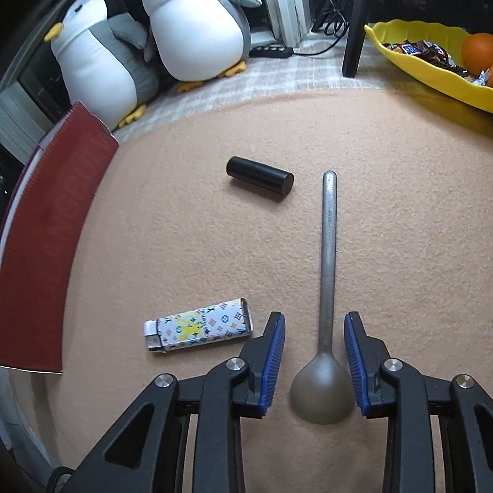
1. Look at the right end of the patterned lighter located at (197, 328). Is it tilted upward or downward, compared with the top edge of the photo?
Upward.
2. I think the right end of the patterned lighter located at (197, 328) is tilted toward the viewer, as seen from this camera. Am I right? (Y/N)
Y
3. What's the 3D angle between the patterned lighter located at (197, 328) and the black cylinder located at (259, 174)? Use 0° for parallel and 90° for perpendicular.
44°.
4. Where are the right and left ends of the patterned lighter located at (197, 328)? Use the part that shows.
(250, 315) and (144, 339)
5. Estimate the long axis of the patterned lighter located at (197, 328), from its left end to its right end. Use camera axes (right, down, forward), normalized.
x=0.92, y=-0.29, z=-0.25
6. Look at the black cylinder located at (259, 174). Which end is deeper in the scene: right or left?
The left end.
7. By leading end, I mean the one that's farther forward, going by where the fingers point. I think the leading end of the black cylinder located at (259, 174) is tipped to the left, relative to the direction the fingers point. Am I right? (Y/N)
Y
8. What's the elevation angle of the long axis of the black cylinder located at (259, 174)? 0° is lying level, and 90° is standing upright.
0°.
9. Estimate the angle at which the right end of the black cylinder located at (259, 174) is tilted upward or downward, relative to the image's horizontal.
Downward by 20°.
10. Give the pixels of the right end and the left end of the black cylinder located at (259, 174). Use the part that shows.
(291, 187) and (227, 163)
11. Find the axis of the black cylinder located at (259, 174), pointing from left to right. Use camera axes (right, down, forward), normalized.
x=0.77, y=0.41, z=-0.48
